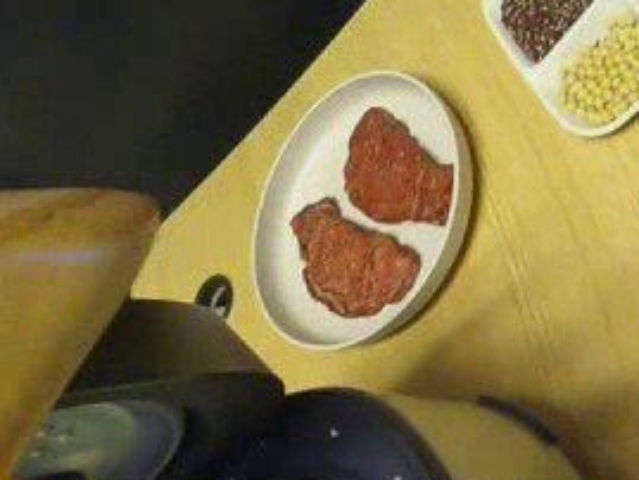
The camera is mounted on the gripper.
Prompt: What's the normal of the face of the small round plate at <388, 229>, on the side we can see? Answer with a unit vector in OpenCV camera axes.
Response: [-0.76, -0.22, -0.62]

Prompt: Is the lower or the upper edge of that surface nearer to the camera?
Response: Lower

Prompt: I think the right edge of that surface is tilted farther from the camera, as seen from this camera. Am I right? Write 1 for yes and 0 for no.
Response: 0

